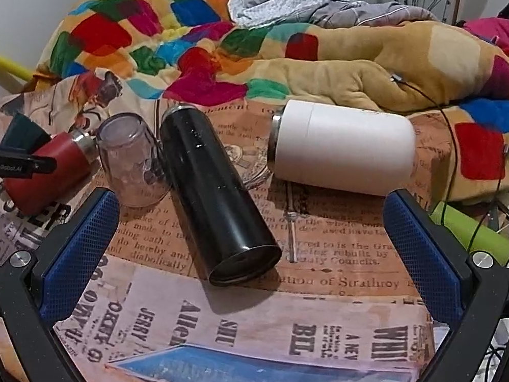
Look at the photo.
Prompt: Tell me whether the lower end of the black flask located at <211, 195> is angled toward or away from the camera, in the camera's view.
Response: toward the camera

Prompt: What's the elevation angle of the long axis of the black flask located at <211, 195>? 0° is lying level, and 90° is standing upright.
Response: 1°

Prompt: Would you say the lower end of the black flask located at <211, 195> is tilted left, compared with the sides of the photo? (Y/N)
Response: N

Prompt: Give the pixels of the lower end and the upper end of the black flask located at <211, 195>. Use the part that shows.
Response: <254, 279> and <172, 109>

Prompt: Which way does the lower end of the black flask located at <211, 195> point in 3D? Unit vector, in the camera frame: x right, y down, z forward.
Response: x=0.43, y=0.70, z=-0.57

